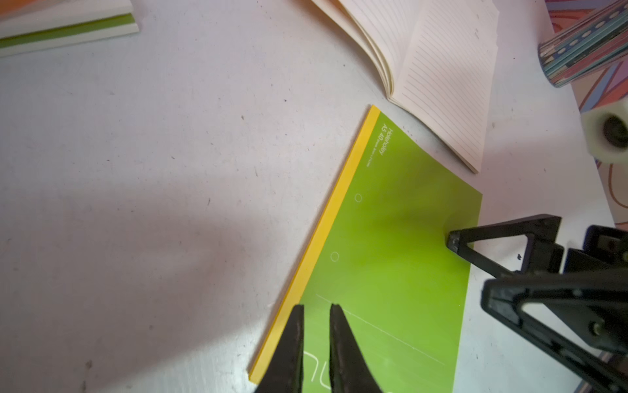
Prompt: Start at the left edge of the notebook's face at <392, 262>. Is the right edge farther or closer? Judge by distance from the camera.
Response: Farther

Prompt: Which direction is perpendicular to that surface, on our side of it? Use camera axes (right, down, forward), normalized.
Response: [0.40, -0.14, -0.91]

